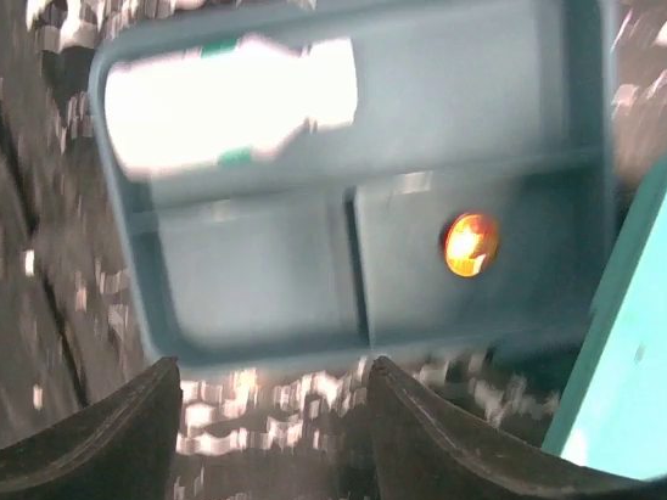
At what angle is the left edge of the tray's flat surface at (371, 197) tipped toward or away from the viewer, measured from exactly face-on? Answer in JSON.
{"direction": "toward", "degrees": 5}
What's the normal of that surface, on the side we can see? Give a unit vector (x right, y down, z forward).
[0.02, 0.16, -0.99]
